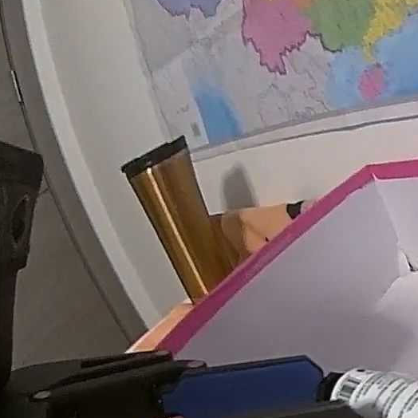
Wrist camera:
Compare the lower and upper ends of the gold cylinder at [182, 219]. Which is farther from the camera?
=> lower
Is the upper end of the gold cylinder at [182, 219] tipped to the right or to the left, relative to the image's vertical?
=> left
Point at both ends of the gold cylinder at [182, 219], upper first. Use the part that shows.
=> [153, 148] and [215, 289]
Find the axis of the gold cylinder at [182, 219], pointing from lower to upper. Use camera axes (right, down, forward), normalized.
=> (-0.41, -0.88, -0.25)
